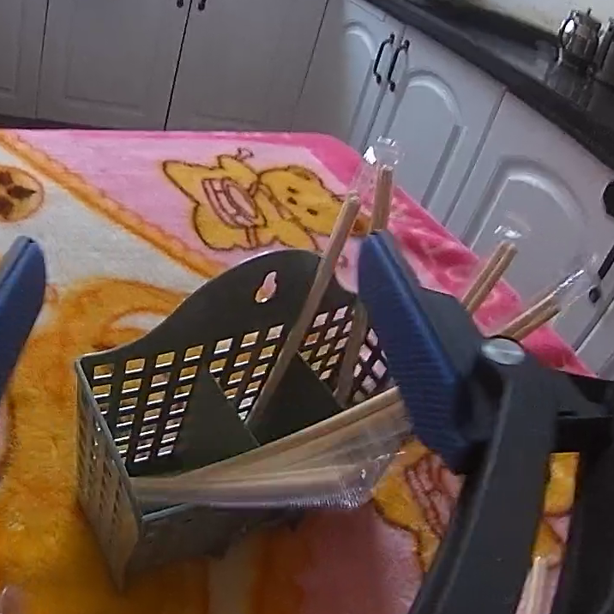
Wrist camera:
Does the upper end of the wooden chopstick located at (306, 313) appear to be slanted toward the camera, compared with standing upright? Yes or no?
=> no
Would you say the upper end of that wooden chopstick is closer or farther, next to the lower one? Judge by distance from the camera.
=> closer
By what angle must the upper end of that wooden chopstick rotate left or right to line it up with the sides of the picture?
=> turn it left by 25 degrees
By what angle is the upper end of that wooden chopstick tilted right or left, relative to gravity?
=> left by 1 degree
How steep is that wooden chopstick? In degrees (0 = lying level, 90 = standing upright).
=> 82 degrees
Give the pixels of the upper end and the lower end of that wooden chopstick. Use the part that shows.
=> (356, 195) and (249, 427)
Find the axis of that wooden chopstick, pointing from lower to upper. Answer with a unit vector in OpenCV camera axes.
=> (0.34, -0.78, -0.53)
